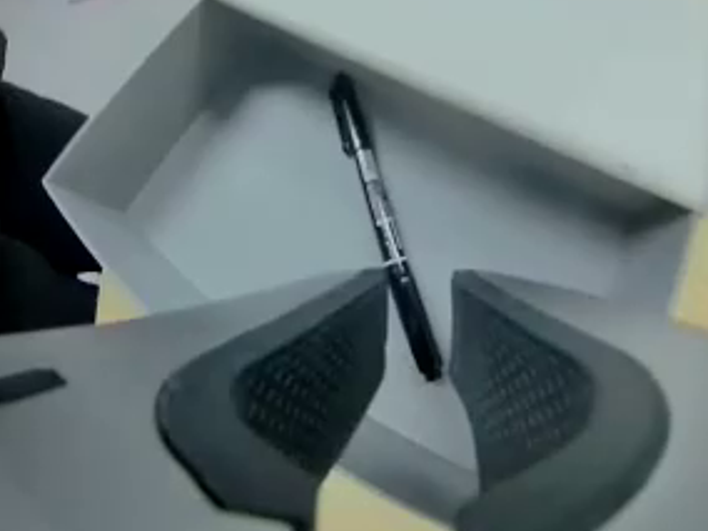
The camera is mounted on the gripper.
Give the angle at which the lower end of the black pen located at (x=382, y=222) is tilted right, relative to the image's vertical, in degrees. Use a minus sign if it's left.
18
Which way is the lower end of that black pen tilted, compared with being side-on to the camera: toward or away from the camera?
toward
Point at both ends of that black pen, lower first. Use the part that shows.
(x=437, y=379) and (x=338, y=74)
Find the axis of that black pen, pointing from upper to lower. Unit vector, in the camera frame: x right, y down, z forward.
(0.29, 0.95, -0.08)
